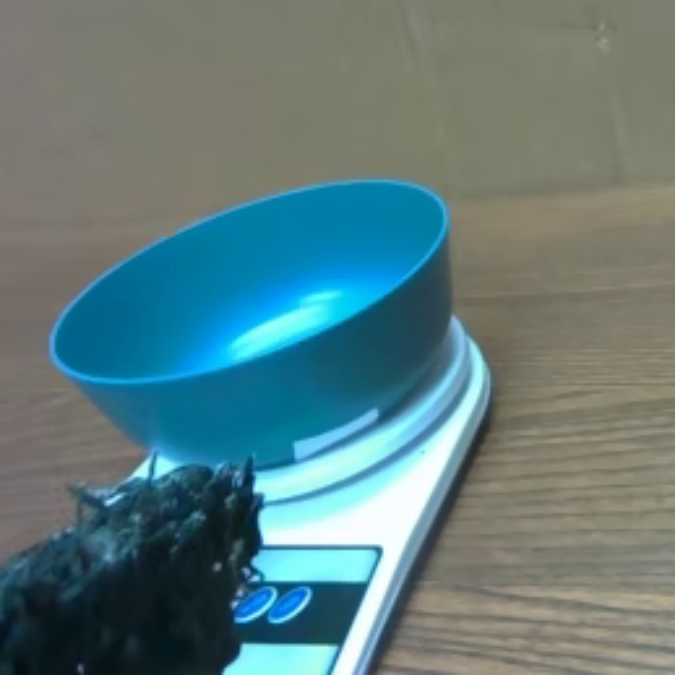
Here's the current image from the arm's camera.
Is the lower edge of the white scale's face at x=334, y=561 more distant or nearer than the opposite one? Nearer
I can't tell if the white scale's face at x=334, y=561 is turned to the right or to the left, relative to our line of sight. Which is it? Left
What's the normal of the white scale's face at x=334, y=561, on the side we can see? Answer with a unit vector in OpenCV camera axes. x=-0.34, y=-0.76, z=-0.55
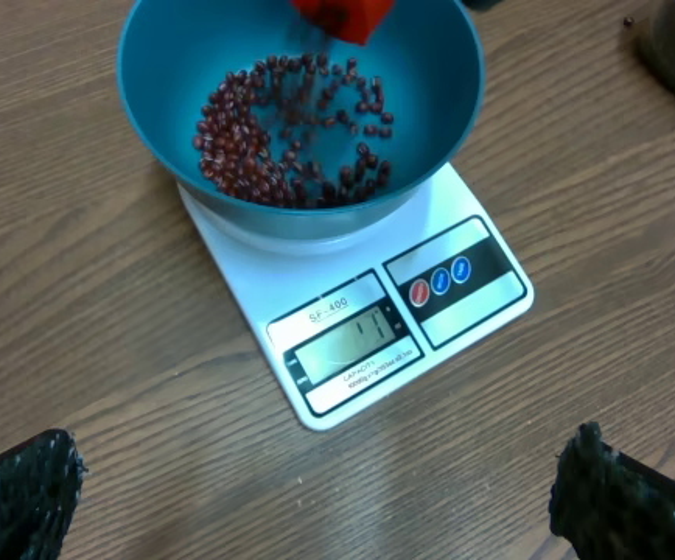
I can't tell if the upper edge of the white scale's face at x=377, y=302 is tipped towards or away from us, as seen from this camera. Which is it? Away
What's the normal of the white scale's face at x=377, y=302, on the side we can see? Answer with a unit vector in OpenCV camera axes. x=0.13, y=-0.27, z=-0.95
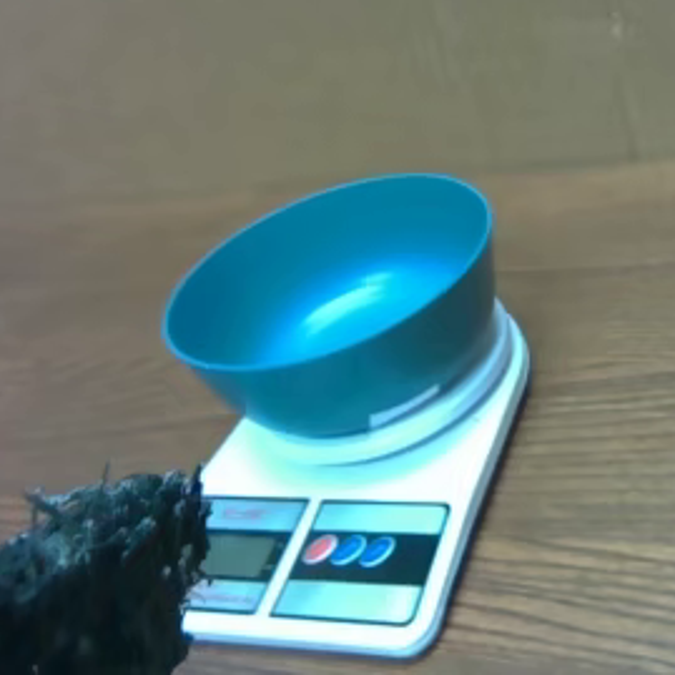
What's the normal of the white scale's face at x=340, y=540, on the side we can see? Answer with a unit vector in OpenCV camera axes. x=-0.40, y=-0.70, z=-0.59
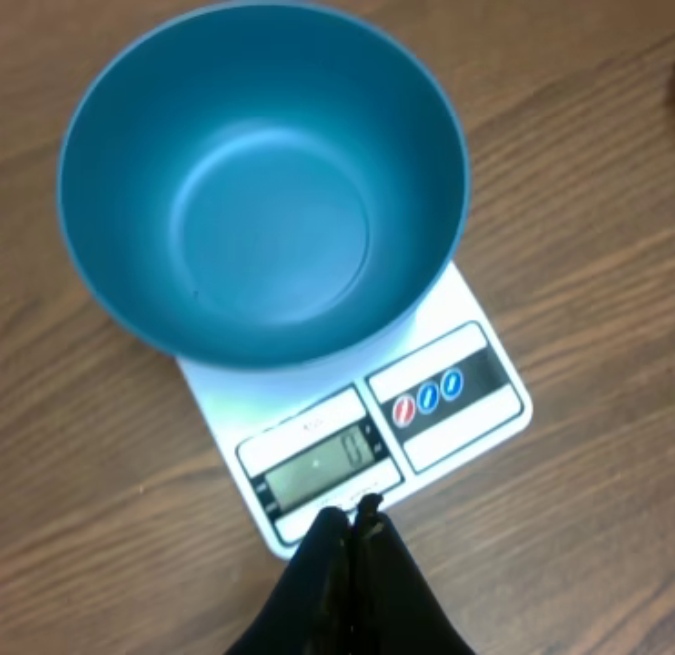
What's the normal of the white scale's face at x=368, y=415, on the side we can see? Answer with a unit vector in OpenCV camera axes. x=0.06, y=-0.16, z=-0.98
